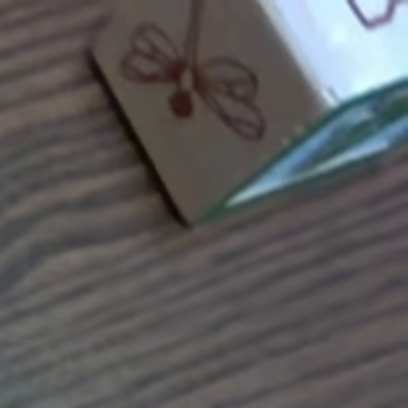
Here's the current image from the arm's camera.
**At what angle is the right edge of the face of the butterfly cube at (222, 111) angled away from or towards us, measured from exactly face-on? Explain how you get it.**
Normal (right, down, forward): (-0.78, 0.28, -0.57)
Result: 52° towards us

